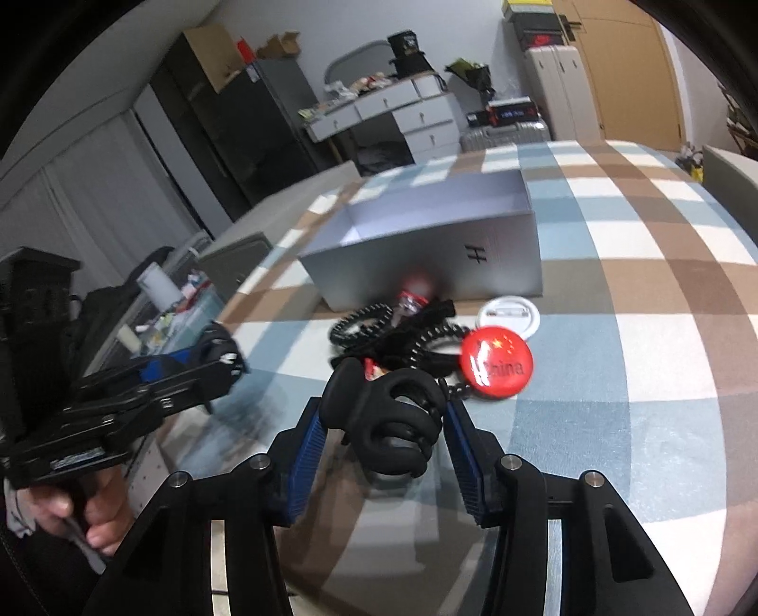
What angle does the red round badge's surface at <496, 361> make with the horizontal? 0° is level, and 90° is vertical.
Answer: 21 degrees
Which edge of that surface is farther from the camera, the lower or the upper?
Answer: the upper edge
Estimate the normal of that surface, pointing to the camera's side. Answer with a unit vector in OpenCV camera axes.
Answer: x=-0.15, y=-0.60, z=-0.79
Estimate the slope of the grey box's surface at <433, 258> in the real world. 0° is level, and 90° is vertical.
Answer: 89 degrees
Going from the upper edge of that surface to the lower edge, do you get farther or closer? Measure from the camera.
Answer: farther
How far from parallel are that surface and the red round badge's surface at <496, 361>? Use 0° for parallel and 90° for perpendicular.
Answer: 81 degrees
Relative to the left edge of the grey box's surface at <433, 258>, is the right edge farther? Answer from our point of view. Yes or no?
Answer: no
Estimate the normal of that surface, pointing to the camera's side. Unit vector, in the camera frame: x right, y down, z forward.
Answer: x=-0.34, y=0.68, z=-0.65
